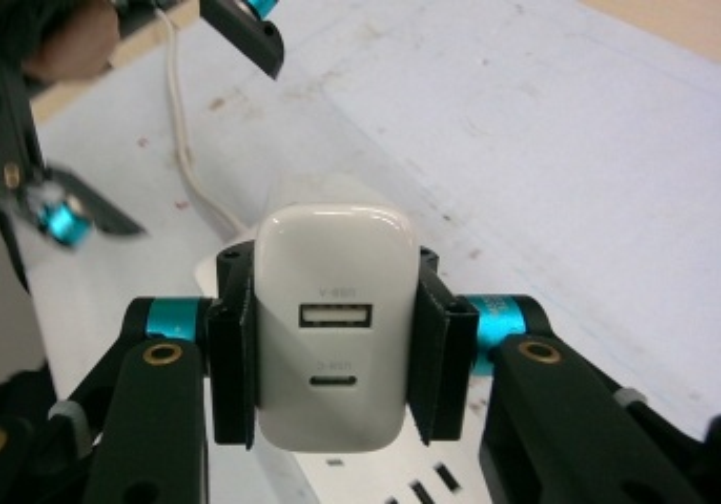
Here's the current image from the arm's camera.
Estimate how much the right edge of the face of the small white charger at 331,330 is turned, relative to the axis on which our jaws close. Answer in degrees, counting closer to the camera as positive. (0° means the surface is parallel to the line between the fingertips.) 1
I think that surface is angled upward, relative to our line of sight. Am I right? No.
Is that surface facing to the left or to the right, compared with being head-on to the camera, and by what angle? 6 deg to the right.
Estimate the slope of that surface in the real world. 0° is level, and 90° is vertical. 46 deg.
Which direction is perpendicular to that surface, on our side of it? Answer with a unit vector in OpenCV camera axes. [0.16, 0.25, -0.95]
